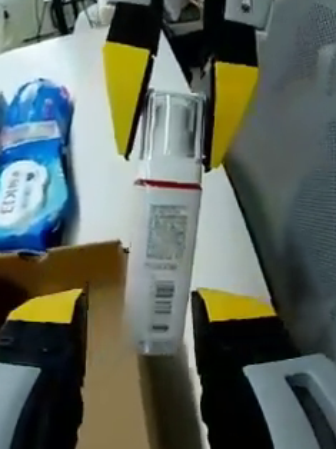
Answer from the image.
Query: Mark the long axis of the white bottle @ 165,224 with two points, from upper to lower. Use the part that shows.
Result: 176,93 and 150,354
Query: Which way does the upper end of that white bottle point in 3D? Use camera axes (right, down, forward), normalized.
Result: (0.10, -0.99, -0.11)
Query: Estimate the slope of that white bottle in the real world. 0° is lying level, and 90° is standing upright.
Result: 37°
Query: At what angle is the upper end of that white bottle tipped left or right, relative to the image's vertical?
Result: Right by 6°
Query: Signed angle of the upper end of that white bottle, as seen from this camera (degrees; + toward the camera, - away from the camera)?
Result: 8
